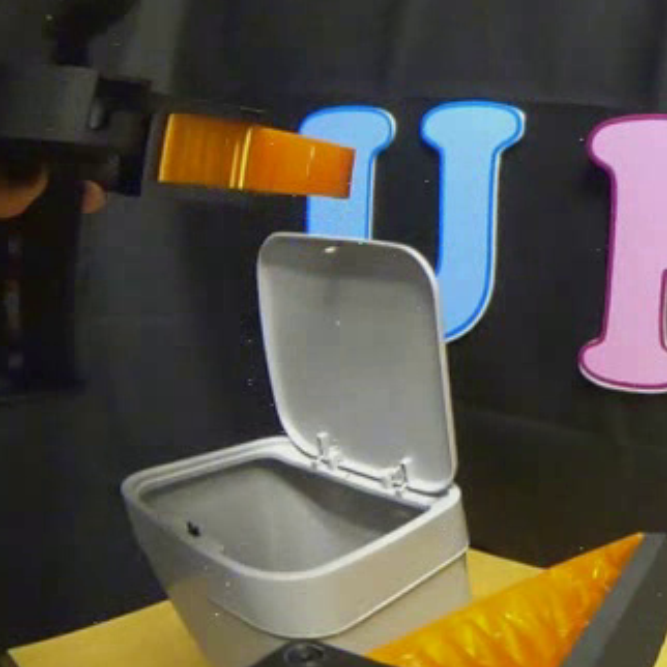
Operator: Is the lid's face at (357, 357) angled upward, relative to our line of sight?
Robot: Nope
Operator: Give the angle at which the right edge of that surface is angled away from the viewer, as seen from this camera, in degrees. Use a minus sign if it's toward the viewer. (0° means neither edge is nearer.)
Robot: -46
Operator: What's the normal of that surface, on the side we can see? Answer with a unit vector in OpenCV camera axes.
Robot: [-0.72, 0.24, -0.65]
